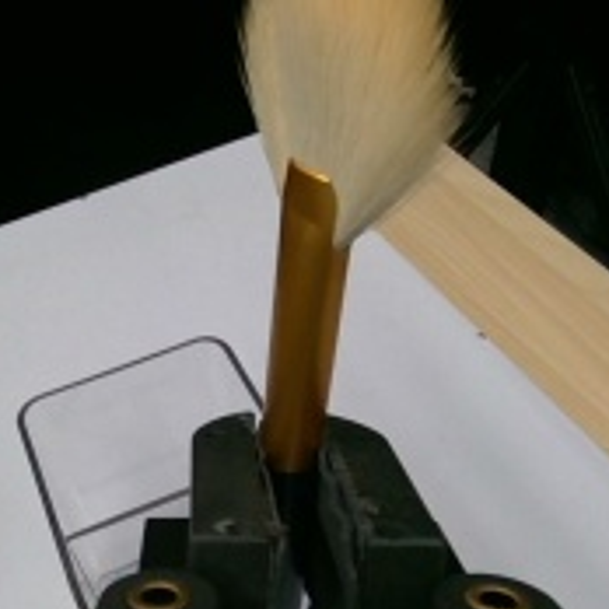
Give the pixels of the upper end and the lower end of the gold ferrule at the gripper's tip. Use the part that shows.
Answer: (319, 163) and (291, 471)
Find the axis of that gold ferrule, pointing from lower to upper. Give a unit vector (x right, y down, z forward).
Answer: (0.08, -0.95, -0.31)
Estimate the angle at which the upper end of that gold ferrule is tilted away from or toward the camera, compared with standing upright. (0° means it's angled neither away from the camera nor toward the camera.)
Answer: 25° away from the camera
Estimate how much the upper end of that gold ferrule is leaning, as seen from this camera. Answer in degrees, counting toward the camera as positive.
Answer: 20
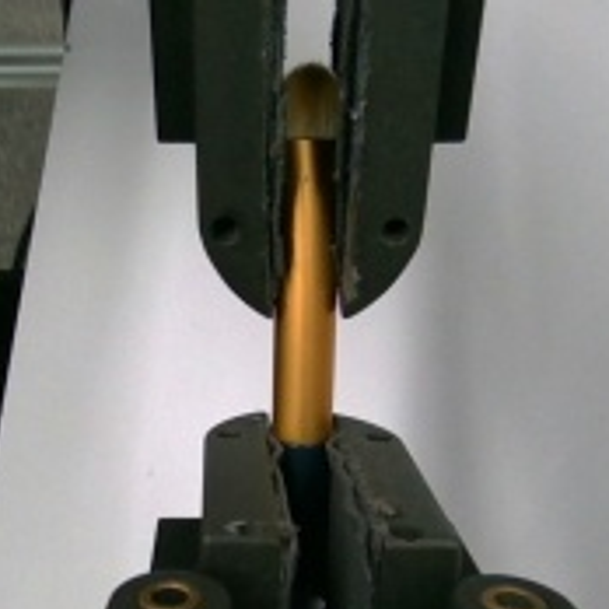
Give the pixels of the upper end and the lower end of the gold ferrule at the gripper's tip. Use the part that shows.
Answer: (314, 141) and (299, 443)
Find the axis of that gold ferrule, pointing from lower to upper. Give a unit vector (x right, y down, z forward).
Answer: (0.04, -1.00, -0.04)
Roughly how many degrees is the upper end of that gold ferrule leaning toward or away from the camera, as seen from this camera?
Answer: 2° toward the camera
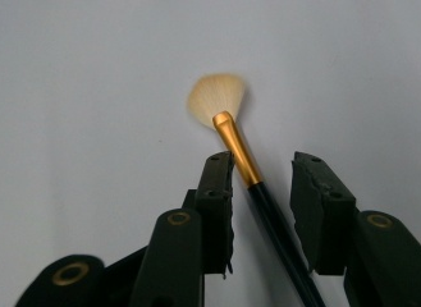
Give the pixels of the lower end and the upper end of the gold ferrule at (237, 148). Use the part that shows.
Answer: (255, 184) and (218, 113)
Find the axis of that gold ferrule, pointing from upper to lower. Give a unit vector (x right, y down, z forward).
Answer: (0.44, 0.88, -0.20)
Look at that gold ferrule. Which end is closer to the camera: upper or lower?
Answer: The lower end
